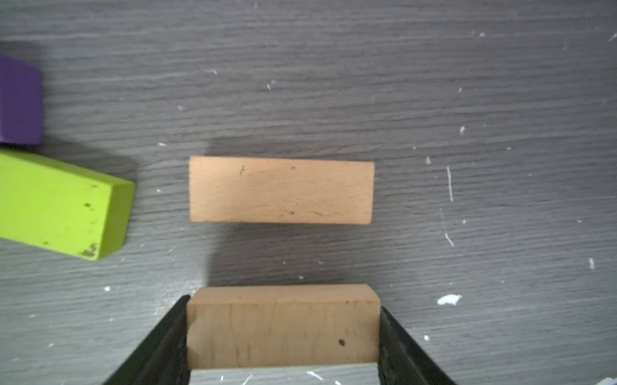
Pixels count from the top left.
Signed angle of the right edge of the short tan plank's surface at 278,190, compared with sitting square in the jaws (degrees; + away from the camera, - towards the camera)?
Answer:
3
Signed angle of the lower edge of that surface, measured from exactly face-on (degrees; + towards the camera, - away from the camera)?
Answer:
-3
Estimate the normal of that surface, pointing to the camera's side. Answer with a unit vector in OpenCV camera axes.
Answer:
[0.11, 0.07, -0.99]
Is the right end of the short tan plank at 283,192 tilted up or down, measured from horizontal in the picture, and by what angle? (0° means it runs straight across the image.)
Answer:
1° down
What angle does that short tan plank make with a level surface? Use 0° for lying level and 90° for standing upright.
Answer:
1°
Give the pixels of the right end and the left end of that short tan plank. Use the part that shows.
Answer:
373,193 and 188,191
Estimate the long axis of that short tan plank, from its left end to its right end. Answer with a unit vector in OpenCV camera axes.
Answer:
[0.99, 0.01, 0.11]
